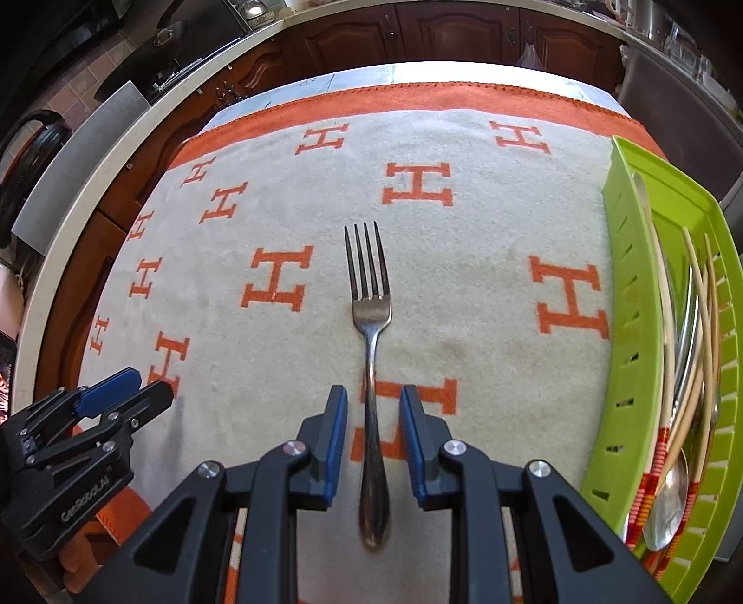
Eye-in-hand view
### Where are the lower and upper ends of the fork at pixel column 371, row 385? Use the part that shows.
column 371, row 548 and column 372, row 221

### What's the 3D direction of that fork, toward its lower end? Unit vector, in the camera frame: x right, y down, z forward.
[0.00, 0.90, -0.43]

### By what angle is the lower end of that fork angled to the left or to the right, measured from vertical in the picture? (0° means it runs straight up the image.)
0 degrees.

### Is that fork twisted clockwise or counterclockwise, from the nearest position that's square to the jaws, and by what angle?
0 degrees.

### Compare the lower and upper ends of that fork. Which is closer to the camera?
Lower.

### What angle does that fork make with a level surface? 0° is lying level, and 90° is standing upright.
1 degree.

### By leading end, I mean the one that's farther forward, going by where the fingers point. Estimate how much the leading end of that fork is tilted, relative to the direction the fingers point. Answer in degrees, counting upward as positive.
54

